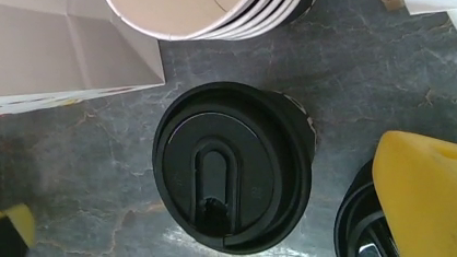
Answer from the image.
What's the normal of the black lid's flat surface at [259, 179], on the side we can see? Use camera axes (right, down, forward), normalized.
[-0.37, 0.15, -0.92]
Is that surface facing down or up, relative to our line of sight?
Down
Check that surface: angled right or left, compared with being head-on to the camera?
Left
